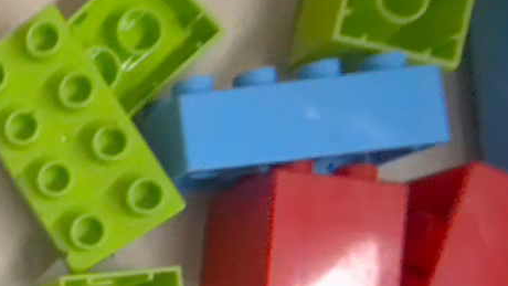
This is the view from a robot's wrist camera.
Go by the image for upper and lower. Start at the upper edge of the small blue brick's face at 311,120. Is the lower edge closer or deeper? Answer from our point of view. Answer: closer
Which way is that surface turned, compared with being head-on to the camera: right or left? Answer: right
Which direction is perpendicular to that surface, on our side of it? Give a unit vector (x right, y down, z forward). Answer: x=0.49, y=-0.23, z=-0.84
